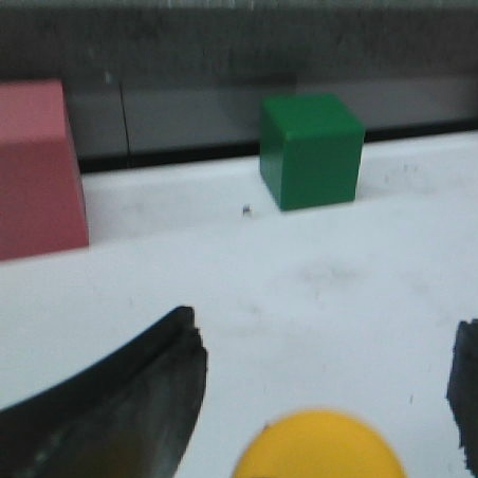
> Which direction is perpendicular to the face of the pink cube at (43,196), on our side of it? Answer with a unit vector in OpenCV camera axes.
x=0.27, y=0.59, z=-0.76
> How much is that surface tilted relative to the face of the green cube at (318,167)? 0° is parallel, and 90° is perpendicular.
4°
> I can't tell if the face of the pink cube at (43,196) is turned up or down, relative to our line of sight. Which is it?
down
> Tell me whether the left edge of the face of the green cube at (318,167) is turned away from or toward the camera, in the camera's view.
toward the camera
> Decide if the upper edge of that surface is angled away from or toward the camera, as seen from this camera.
toward the camera
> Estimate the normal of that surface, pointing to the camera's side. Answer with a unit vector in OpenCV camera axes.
x=0.21, y=0.59, z=-0.78
